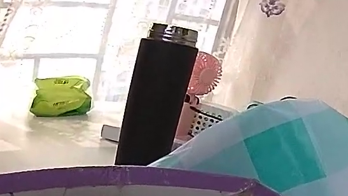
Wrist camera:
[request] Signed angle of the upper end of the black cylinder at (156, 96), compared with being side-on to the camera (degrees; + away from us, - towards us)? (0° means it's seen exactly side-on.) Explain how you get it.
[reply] Ends: upper (171, 25); lower (143, 168)
Axis, lower to upper (right, down, forward): x=0.18, y=-0.98, z=-0.13
Result: -8
